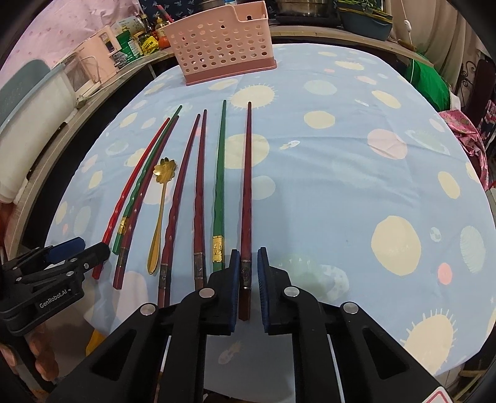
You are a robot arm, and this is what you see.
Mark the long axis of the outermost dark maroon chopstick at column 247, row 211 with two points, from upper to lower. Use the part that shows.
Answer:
column 249, row 102 and column 245, row 320
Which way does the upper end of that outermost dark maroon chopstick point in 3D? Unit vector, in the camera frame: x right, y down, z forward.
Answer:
[0.01, -0.85, 0.53]
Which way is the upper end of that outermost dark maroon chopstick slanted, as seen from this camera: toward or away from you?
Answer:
Away
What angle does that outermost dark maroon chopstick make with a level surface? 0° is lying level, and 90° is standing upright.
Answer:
0°
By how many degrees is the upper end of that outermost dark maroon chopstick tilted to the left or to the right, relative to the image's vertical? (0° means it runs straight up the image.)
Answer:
Right by 1°
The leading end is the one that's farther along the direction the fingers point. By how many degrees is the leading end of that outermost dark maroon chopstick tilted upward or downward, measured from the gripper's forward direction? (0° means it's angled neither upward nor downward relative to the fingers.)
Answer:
Up by 45°
